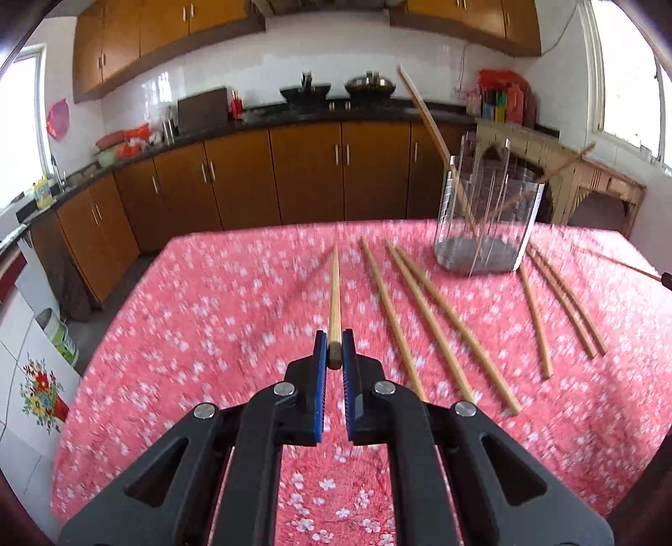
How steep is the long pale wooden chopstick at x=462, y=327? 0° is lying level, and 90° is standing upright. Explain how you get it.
Ends: upper x=396, y=247; lower x=519, y=411
Axis, lower to upper (right, down, forward): (-0.26, -0.57, 0.78)
Up: (-0.03, -0.79, -0.61)
Result: 1°

